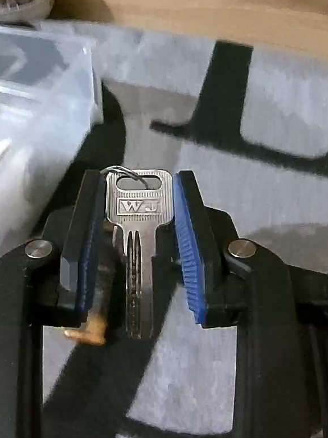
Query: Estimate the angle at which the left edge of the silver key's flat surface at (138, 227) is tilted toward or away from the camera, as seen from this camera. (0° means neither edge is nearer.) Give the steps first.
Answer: Normal (right, down, forward): (0.12, -0.25, -0.96)
Result: 3 degrees toward the camera
